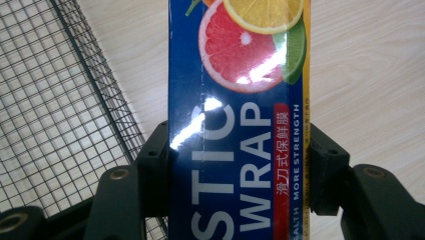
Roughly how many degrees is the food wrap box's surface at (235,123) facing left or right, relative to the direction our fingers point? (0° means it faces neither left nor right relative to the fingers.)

left by 2 deg

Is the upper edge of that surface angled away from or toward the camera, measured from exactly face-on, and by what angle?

toward by 1 deg

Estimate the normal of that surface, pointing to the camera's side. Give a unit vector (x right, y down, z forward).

[-0.04, 0.01, -1.00]

